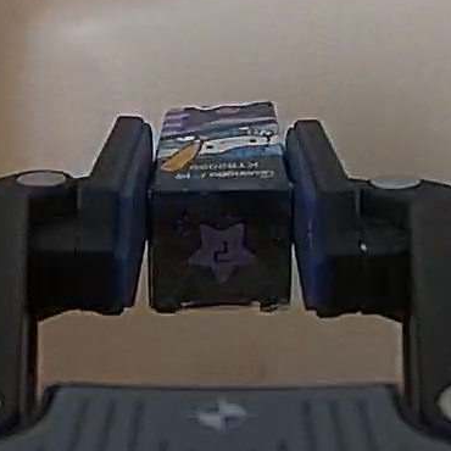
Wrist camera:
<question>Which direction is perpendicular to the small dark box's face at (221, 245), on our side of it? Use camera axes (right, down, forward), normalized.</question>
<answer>[0.03, 0.49, -0.87]</answer>
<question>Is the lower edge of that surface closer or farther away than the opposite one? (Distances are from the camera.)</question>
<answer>farther away</answer>
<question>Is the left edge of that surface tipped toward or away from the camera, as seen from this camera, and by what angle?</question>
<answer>2° toward the camera</answer>
